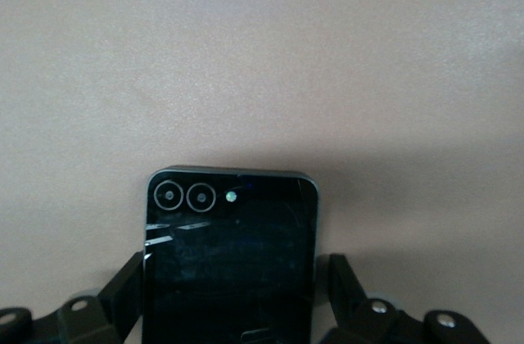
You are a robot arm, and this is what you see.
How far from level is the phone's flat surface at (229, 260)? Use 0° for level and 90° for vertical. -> 2 degrees.
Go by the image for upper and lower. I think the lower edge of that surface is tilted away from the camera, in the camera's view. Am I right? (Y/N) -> Y
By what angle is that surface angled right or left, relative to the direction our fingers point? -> 2 degrees right.
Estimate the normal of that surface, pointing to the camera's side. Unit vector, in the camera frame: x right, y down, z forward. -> x=0.04, y=0.10, z=-0.99
